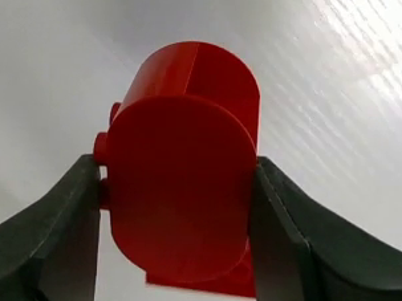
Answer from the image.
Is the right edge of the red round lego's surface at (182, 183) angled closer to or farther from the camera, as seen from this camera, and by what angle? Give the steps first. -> Normal (right, down, forward): [-0.07, 0.49, -0.87]
Result: 7° closer.
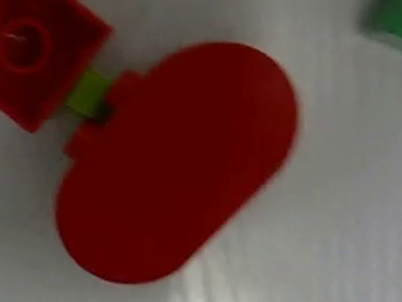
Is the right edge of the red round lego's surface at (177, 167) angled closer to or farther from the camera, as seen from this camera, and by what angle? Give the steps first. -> Normal (right, down, forward): [0.10, 0.11, -0.99]
Result: 4° farther.
